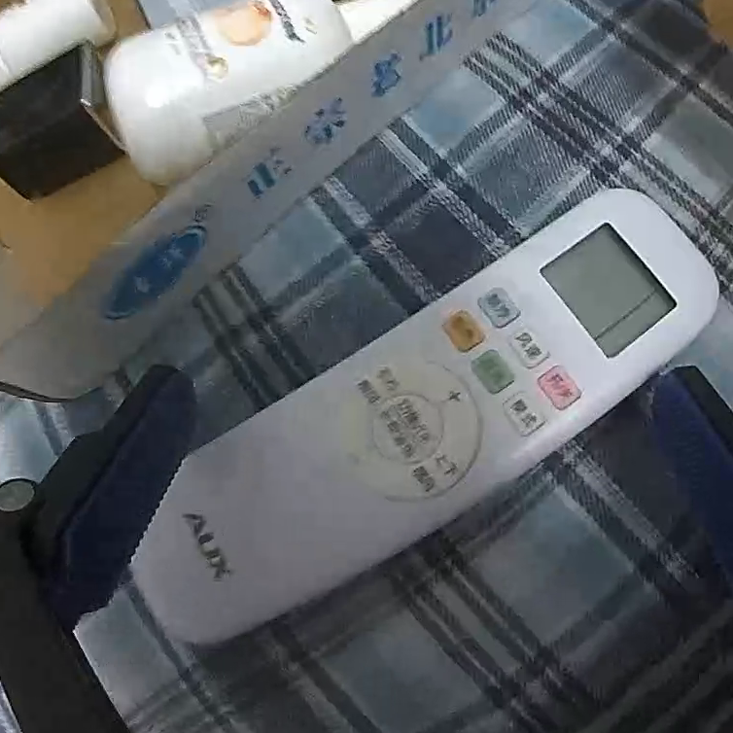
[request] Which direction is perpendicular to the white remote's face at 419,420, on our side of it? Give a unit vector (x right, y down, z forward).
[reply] (-0.18, -0.20, -0.96)
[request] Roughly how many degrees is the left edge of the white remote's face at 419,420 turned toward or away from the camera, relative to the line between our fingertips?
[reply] 6° away
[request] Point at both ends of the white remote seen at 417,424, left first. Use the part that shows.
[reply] 141,594 and 674,221
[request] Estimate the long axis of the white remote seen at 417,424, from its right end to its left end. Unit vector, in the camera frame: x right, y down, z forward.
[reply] (-0.82, 0.57, 0.04)
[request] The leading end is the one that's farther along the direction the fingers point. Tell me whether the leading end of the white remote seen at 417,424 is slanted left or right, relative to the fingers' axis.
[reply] right
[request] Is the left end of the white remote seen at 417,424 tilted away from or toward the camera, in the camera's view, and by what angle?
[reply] 2° away
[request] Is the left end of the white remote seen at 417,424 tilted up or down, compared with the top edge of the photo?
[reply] down
